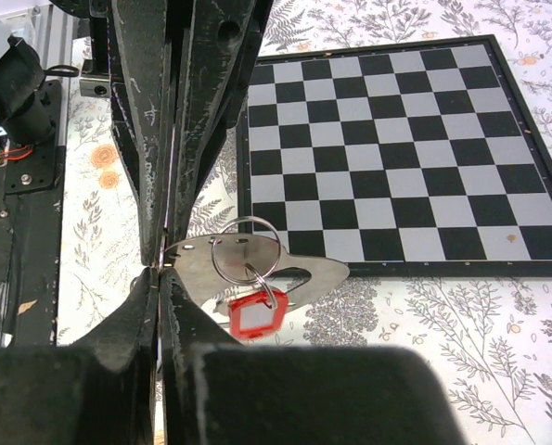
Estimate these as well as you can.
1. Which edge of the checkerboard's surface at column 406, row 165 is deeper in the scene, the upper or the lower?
Upper.
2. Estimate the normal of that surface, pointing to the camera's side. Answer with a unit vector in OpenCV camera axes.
[0.07, -0.46, -0.88]
